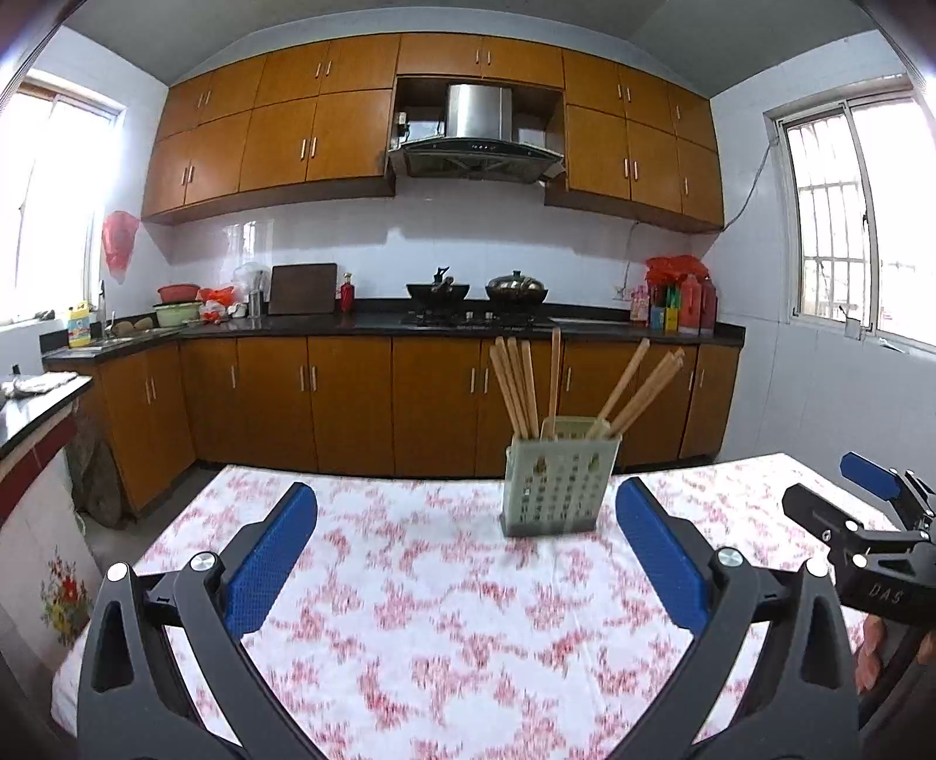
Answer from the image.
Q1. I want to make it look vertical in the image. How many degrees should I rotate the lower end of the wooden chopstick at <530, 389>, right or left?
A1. turn it 6° left

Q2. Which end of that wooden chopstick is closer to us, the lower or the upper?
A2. upper

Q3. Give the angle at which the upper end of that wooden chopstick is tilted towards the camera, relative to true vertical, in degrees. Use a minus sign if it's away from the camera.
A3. 24

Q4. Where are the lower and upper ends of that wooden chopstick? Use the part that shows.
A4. <535, 438> and <524, 341>

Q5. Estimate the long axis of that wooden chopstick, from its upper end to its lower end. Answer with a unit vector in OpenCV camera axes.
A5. [0.19, 0.80, 0.58]

